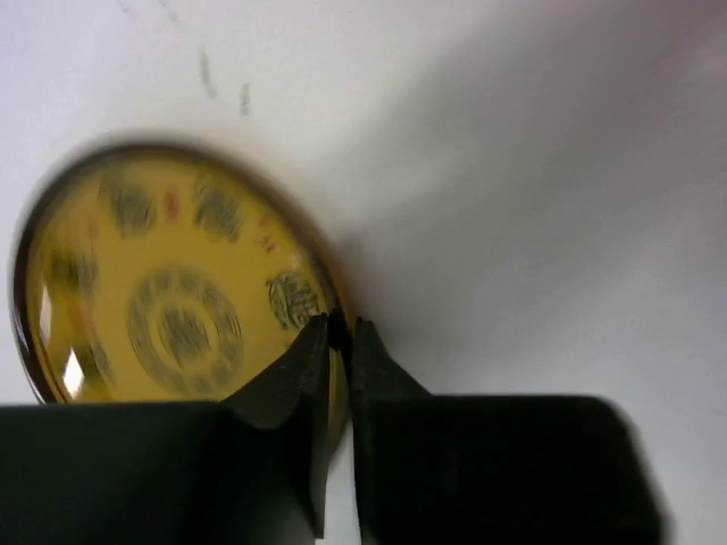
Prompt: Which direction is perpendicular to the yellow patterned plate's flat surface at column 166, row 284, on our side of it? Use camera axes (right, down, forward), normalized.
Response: [-0.33, 0.16, -0.93]

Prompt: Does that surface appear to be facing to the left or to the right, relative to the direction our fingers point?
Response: left

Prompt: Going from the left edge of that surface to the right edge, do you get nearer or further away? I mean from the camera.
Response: nearer

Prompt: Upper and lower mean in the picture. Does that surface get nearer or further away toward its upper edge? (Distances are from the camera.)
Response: nearer

